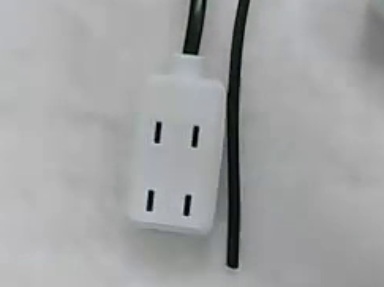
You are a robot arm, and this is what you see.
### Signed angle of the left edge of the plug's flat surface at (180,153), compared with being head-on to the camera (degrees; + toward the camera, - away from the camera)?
0

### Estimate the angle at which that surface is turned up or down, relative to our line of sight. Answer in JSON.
{"direction": "down", "degrees": 7}

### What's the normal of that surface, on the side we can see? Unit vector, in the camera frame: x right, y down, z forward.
x=0.02, y=0.10, z=-0.99

